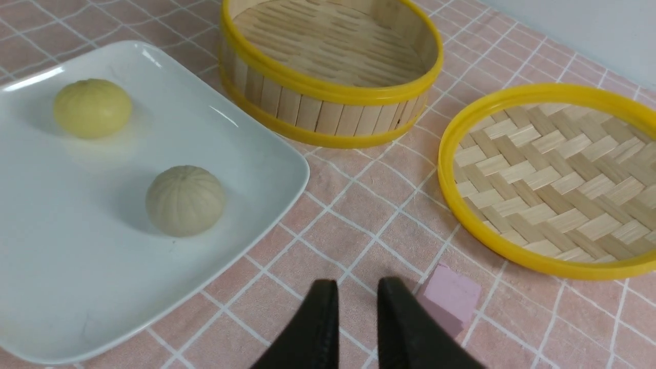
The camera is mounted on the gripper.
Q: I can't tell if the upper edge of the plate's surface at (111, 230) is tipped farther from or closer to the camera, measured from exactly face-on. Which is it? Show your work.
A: Normal (right, down, forward): (0.19, -0.65, -0.74)
Result: farther
